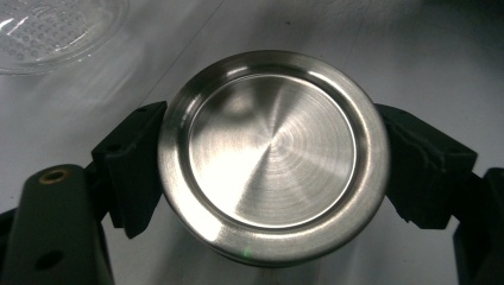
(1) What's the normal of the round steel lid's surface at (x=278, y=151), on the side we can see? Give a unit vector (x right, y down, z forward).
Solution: [-0.01, -0.34, -0.94]
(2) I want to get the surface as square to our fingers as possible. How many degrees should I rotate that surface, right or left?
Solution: turn it 1° right
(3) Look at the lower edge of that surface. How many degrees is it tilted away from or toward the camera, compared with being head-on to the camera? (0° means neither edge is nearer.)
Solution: 18° toward
